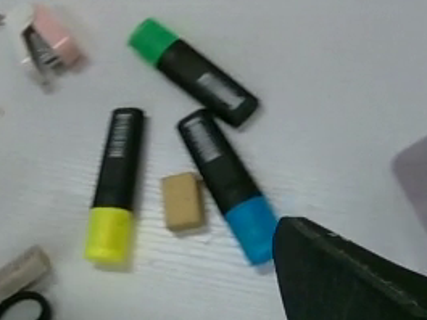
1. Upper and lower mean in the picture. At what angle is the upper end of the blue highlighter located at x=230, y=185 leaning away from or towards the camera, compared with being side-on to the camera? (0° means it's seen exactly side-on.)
27 deg away.
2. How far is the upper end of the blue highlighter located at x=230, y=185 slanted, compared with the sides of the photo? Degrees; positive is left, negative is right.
29
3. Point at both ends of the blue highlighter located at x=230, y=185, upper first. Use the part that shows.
x=191, y=114 and x=271, y=259
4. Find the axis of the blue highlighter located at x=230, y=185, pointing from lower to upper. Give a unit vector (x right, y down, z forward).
x=-0.42, y=-0.77, z=0.49
